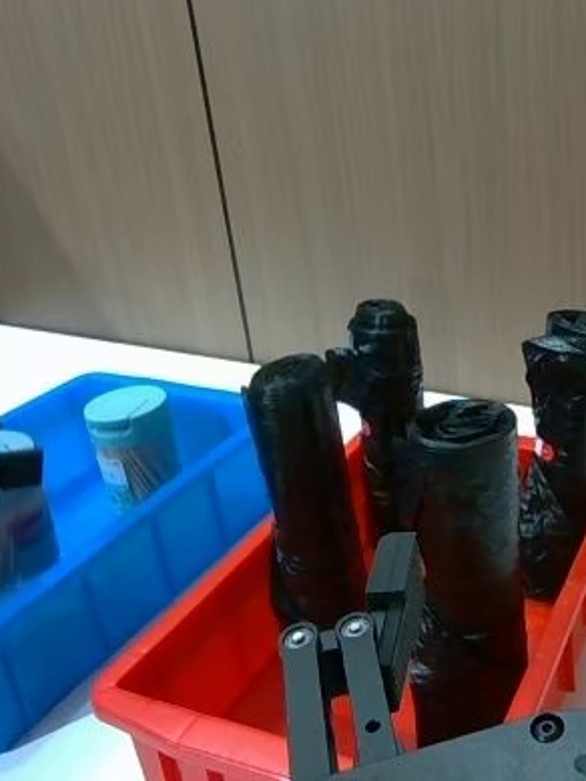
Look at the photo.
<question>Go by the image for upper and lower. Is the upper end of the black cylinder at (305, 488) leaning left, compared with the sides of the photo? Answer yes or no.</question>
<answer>Yes</answer>
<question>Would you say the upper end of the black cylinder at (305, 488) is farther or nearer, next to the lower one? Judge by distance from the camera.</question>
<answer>Nearer</answer>
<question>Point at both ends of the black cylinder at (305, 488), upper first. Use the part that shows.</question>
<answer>(283, 357) and (328, 626)</answer>
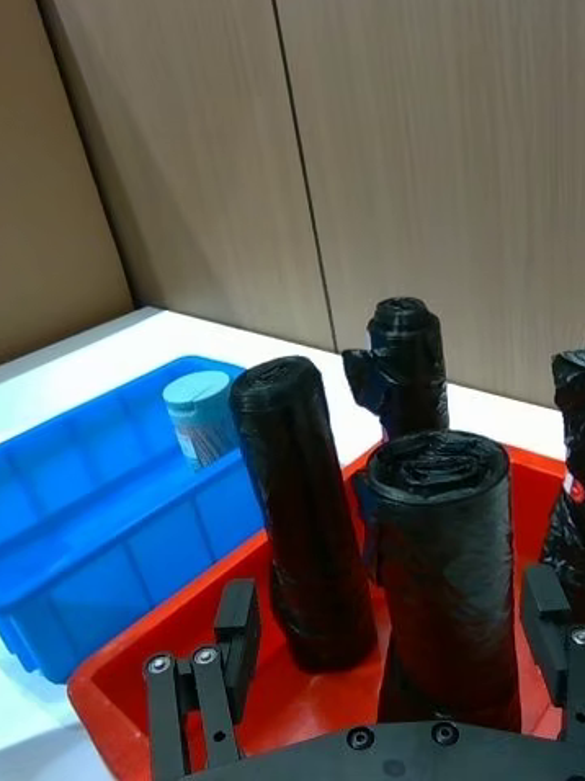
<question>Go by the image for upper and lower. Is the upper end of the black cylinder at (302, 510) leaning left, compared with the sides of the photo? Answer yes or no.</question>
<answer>Yes</answer>
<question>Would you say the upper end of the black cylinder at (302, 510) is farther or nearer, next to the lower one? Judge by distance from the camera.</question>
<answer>Nearer</answer>
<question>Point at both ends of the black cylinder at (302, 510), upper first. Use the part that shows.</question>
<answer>(267, 361) and (340, 669)</answer>
